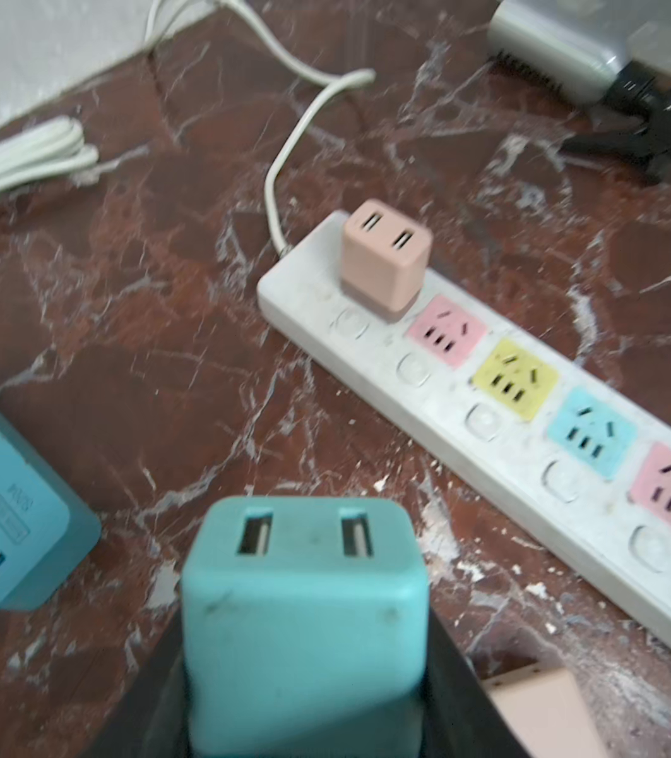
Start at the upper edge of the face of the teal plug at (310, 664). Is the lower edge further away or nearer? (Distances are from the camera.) Further away.
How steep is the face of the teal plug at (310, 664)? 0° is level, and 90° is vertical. 39 degrees.
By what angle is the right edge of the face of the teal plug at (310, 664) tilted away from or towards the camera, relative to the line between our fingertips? Towards by 2 degrees.
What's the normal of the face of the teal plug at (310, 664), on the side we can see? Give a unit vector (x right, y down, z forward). x=0.04, y=0.22, z=-0.97
